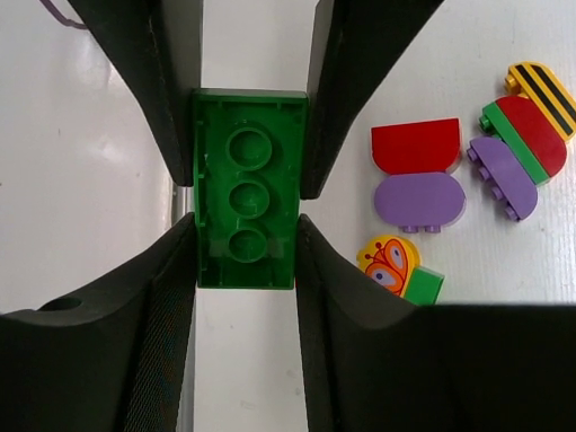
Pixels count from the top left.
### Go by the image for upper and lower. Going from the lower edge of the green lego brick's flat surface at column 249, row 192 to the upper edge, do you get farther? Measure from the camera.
no

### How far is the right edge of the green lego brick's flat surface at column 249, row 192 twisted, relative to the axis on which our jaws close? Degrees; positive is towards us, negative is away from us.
-1

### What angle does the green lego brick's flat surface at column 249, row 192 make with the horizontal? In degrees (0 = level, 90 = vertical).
40°

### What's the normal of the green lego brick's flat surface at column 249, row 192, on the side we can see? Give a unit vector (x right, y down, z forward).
[0.06, 0.43, -0.90]

